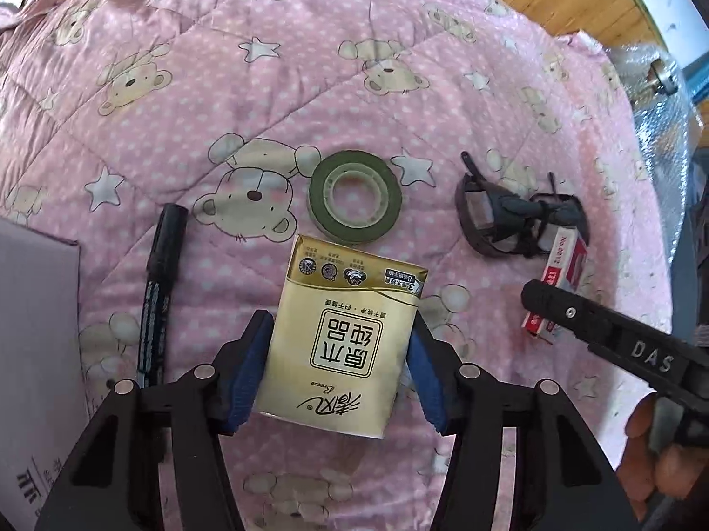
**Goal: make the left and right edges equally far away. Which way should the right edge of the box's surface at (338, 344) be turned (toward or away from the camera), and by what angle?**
turn it toward the camera by 3 degrees

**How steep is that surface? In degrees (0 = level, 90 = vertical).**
10 degrees

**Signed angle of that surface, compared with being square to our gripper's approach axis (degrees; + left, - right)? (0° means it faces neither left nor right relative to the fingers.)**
-2

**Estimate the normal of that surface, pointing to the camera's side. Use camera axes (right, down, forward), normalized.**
(0.10, -0.04, -0.99)

